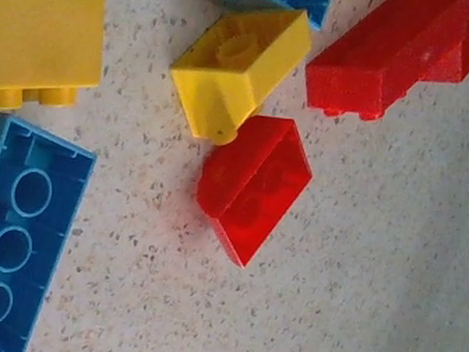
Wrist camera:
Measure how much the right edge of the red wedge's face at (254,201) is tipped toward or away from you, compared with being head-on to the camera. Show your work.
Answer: Normal (right, down, forward): (0.73, 0.10, -0.68)
Result: away by 49 degrees
